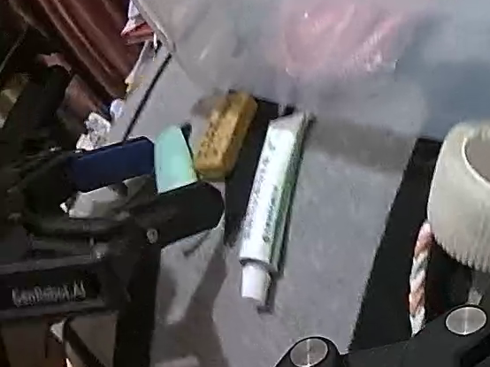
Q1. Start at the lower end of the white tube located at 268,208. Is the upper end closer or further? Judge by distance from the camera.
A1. Further.

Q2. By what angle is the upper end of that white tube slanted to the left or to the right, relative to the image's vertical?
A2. To the right by 12 deg.

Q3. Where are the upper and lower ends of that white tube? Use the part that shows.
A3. 294,111 and 251,307

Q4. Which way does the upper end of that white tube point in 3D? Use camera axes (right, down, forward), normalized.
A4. [0.29, -0.85, 0.45]

